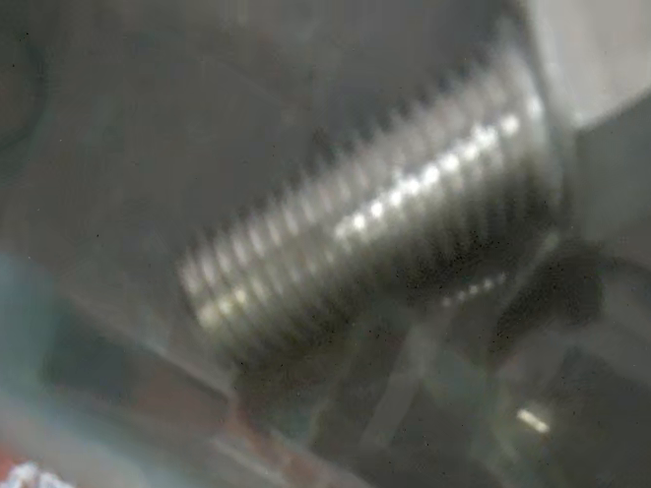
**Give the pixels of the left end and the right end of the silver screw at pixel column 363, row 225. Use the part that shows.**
column 199, row 325 and column 553, row 109

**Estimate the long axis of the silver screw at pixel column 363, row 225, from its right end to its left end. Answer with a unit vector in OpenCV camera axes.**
[-0.88, 0.46, 0.11]

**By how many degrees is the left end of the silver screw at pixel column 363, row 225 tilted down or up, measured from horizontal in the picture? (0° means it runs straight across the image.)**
31° down

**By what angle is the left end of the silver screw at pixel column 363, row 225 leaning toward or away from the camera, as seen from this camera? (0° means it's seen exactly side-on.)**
3° away from the camera

